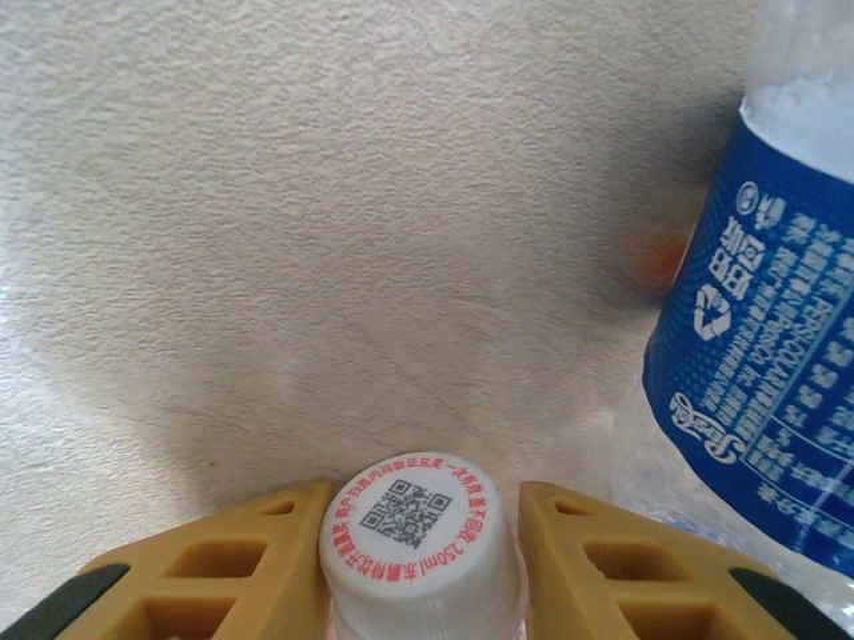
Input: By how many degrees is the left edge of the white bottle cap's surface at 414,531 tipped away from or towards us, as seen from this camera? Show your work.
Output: Normal (right, down, forward): [-0.09, -0.87, -0.49]
Result: 8° away
